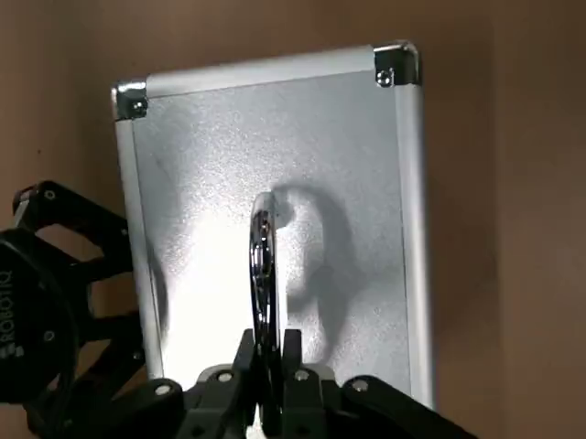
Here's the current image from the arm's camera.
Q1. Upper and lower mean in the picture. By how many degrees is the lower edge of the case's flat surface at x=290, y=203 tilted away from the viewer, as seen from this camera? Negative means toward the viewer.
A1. 3

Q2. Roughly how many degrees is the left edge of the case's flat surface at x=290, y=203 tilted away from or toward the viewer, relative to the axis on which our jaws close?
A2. 5 degrees away from the viewer.

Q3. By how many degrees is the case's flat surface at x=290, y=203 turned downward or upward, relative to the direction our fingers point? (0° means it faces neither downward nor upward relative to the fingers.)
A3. 0 degrees.

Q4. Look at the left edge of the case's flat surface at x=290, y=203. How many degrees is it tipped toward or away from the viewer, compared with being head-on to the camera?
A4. 6 degrees away from the viewer.

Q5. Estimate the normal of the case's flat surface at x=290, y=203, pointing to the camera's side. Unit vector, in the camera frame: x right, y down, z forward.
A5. x=-0.10, y=0.10, z=-0.99

